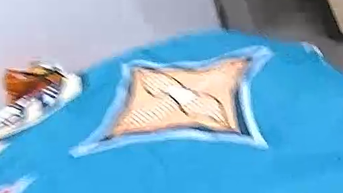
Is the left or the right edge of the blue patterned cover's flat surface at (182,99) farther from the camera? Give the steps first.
Normal (right, down, forward): (-0.30, -0.84, -0.45)
Result: left
